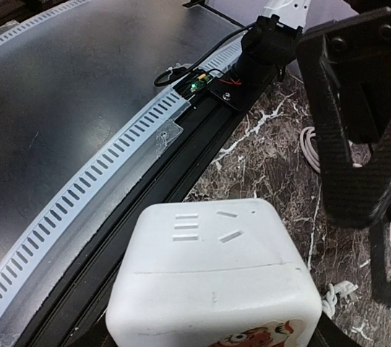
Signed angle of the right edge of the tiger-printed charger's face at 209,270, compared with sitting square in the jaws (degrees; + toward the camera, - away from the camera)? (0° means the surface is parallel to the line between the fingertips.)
0
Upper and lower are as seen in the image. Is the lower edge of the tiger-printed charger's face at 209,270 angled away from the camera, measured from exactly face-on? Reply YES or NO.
NO
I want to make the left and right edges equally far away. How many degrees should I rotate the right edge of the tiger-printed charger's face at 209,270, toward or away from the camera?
Turn it away from the camera by 2°.
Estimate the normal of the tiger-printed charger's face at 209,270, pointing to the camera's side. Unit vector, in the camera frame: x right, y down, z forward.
(-0.05, -0.92, -0.39)
